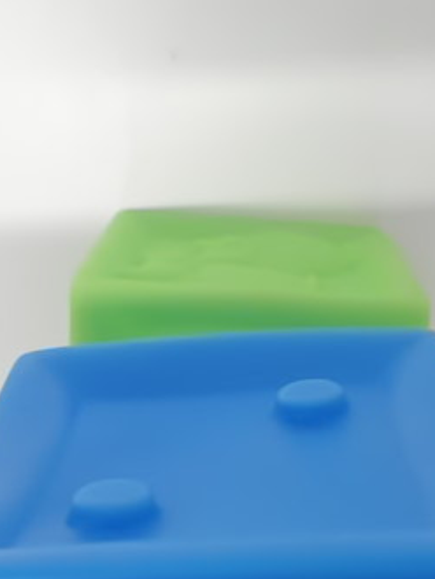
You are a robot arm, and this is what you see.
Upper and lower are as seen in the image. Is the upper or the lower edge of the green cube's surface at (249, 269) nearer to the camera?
lower
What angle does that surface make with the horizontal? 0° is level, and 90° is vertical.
89 degrees
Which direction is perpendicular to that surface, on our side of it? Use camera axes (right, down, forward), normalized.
(0.06, -0.96, -0.28)
